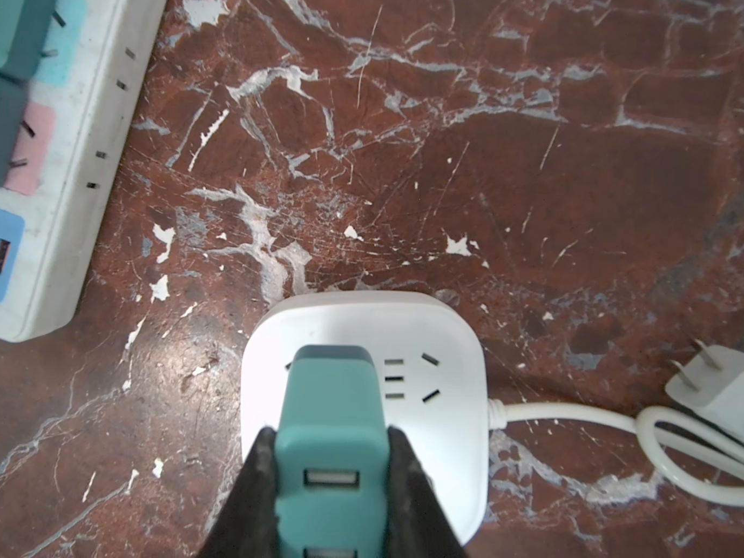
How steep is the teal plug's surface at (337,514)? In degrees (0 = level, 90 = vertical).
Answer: 1 degree
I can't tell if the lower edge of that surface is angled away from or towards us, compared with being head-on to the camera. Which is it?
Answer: away
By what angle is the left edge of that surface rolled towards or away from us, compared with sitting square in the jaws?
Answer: away by 1 degree
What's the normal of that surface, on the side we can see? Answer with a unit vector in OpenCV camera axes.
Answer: x=0.11, y=0.16, z=-0.98
